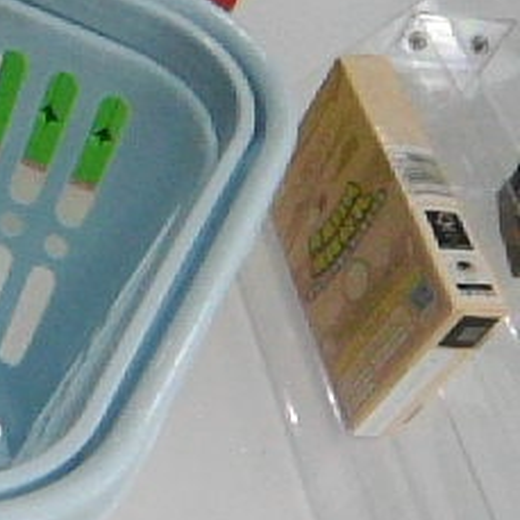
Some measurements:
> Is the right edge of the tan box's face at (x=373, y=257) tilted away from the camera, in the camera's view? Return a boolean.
false
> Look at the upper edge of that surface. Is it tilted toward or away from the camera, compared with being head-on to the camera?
away from the camera
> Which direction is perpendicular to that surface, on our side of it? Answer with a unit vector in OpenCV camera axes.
x=-0.89, y=-0.08, z=-0.46
